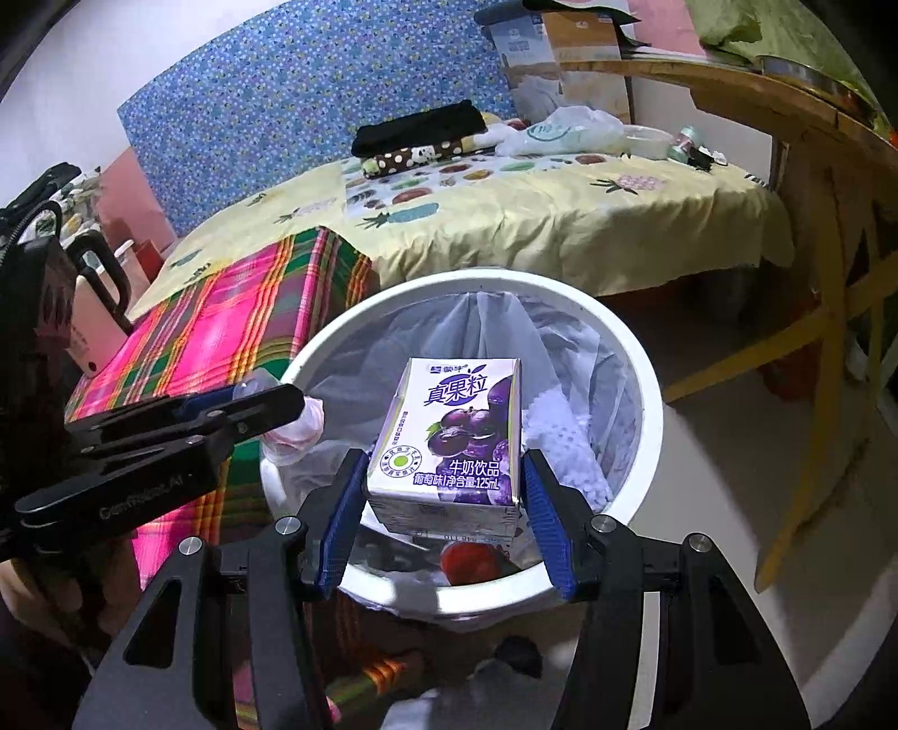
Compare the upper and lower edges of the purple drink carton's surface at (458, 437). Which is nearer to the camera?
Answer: lower
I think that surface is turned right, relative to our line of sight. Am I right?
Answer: no
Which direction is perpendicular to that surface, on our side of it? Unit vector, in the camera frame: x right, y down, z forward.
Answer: (-0.13, -0.78, -0.61)
